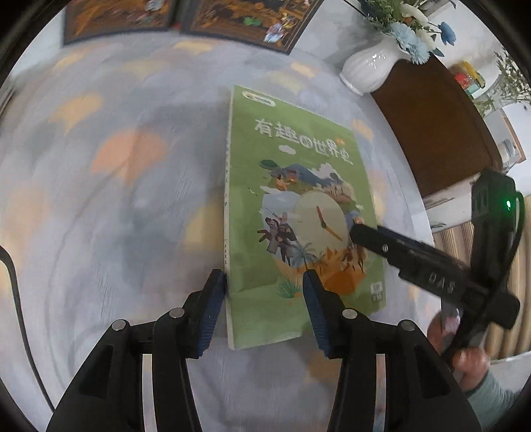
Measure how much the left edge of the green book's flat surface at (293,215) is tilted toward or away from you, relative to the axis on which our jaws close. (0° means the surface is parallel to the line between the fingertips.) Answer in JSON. {"direction": "toward", "degrees": 23}
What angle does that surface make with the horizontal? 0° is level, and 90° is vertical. 2 degrees
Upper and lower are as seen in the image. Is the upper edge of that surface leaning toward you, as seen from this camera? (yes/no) No
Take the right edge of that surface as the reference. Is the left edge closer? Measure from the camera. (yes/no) Yes
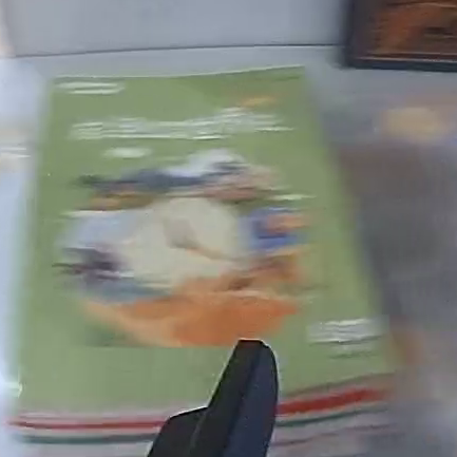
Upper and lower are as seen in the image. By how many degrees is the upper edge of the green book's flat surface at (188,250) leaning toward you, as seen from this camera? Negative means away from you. -38
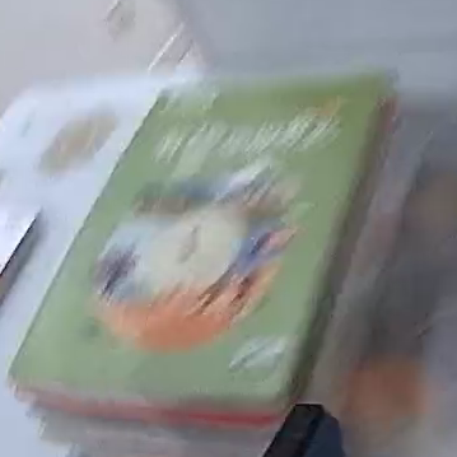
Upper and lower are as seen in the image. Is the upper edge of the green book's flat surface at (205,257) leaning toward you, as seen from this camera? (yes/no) No
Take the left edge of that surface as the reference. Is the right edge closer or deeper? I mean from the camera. Closer
